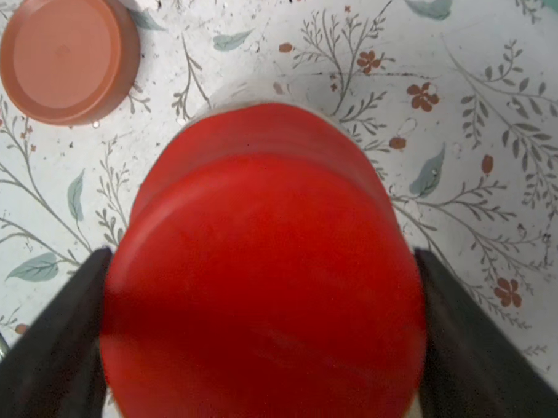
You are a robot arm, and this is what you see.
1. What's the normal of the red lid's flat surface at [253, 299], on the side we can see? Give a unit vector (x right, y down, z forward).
[0.01, 0.29, -0.96]
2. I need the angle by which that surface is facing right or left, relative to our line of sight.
left by 3 degrees
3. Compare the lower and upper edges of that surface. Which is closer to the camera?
upper
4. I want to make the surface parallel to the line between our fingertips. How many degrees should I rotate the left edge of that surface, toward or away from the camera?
turn it toward the camera by 1 degree
